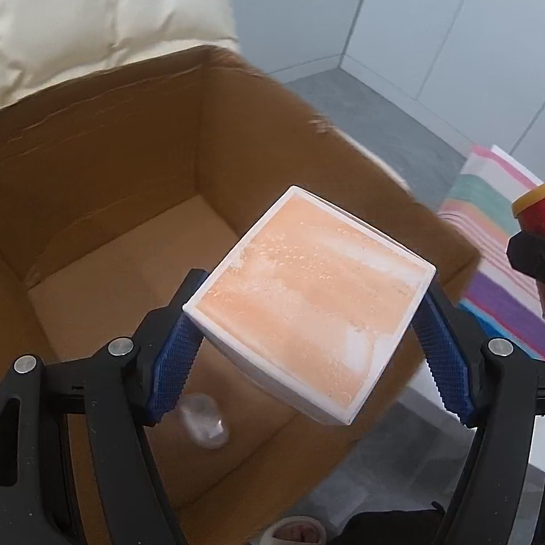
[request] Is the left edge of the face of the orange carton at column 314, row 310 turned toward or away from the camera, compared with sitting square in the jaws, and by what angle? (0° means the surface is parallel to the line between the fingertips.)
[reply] 3 deg toward
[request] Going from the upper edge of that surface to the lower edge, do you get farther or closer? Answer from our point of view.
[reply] closer
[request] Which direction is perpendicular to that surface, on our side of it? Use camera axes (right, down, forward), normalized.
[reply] x=-0.02, y=-0.36, z=-0.93
